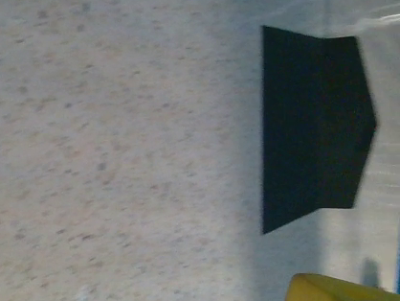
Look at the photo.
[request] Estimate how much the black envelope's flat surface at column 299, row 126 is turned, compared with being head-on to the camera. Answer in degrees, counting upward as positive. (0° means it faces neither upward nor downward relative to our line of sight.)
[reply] -1
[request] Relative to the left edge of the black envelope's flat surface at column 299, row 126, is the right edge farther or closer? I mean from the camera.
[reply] farther
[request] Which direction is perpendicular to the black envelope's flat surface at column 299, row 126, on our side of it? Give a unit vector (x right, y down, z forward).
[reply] [0.80, 0.04, -0.60]
